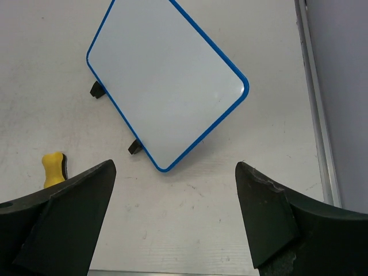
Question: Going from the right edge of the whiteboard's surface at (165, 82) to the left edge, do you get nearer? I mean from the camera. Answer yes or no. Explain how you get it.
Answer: Normal (right, down, forward): [-0.56, 0.14, -0.82]
Result: no

